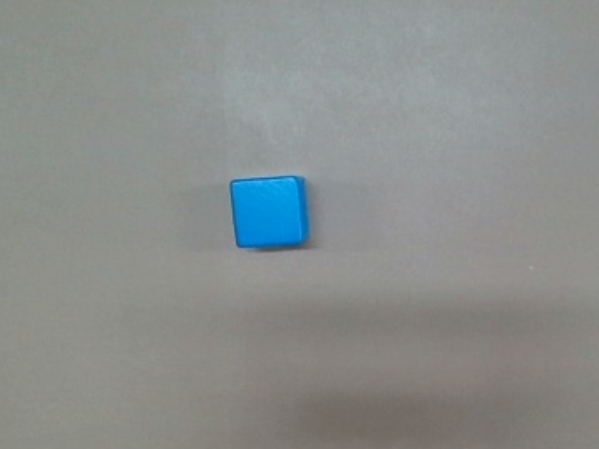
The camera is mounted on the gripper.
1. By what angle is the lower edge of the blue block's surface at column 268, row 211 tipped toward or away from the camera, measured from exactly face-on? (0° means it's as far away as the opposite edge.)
Away by 4°.
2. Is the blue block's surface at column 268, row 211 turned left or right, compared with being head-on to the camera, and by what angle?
Left by 10°.
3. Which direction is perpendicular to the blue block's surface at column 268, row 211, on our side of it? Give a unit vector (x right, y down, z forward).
(-0.13, 0.09, -0.99)
